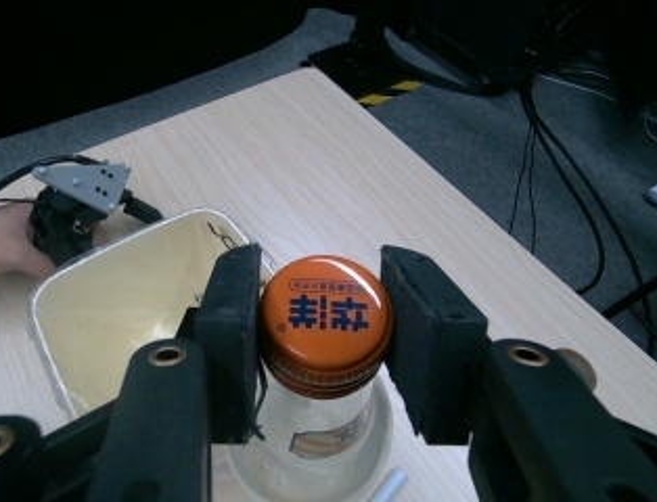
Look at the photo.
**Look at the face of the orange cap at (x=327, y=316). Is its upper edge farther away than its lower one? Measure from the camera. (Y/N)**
Y

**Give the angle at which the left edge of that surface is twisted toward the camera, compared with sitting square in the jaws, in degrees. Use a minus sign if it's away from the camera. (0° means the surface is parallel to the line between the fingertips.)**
1

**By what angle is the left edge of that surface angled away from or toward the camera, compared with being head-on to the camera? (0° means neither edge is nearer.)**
7° toward the camera

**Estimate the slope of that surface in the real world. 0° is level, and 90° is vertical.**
4°

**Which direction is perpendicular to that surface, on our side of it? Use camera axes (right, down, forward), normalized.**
x=0.10, y=-0.60, z=-0.79

